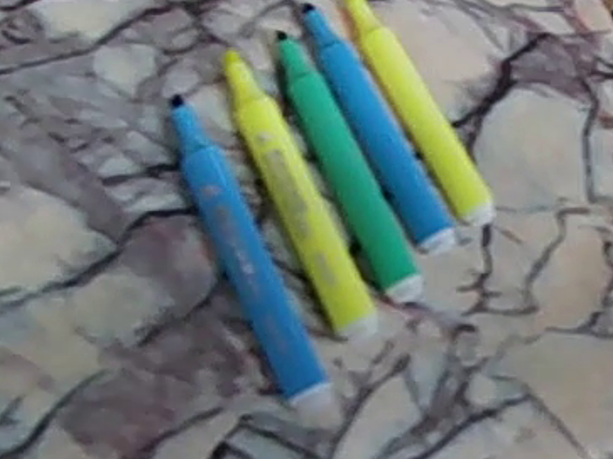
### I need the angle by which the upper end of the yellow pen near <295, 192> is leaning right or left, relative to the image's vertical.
left by 25 degrees

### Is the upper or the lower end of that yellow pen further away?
upper

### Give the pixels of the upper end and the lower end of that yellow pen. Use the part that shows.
<229, 51> and <363, 334>

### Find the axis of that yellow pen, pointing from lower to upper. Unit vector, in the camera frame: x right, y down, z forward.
(-0.42, -0.86, 0.30)

